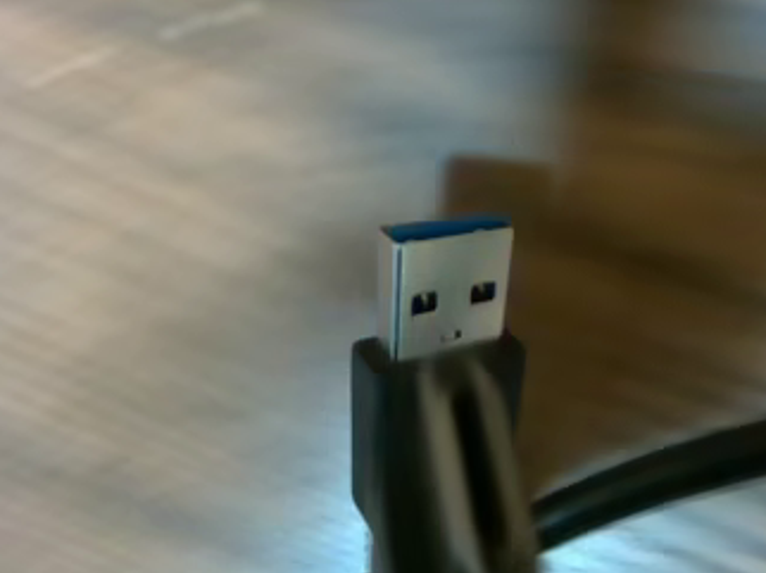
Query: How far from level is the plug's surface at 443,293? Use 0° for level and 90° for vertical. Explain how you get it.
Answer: Normal (right, down, forward): (0.36, 0.36, -0.86)
Up: (-0.29, 0.35, -0.89)
Result: 38°.
